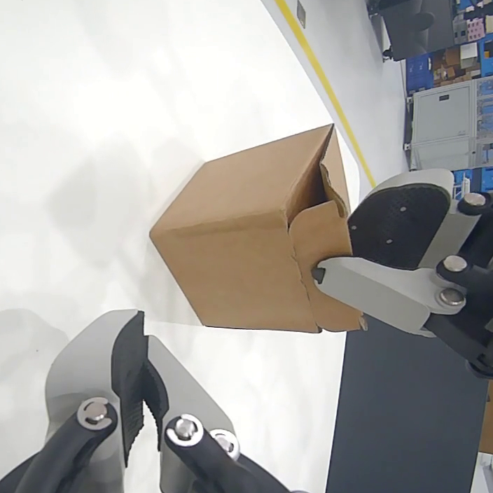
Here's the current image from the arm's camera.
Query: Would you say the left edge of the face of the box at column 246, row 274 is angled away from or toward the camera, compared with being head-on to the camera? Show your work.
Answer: Normal (right, down, forward): [-0.26, 0.61, -0.75]
Result: away
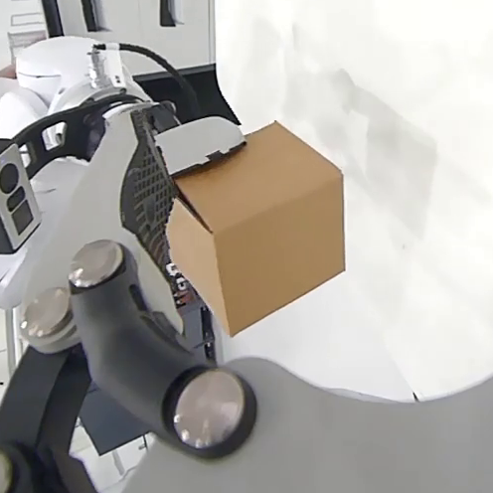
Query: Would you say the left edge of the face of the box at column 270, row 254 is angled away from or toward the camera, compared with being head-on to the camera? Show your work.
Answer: Normal (right, down, forward): [0.42, 0.56, -0.71]
Result: toward
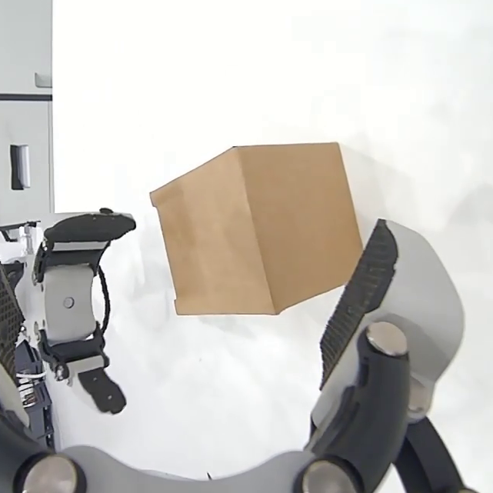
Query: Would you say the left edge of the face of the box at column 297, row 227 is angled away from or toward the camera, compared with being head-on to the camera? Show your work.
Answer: Normal (right, down, forward): [0.62, -0.12, -0.78]
Result: toward
